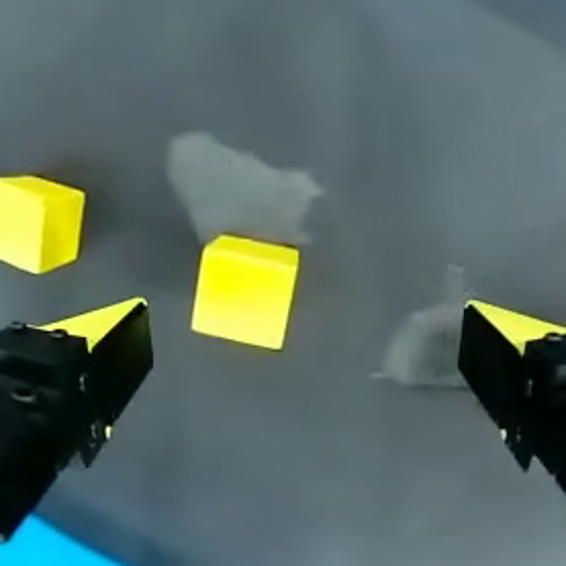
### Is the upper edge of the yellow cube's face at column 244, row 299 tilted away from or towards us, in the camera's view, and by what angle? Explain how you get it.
Normal (right, down, forward): (-0.02, 0.24, -0.97)
Result: 16 degrees towards us

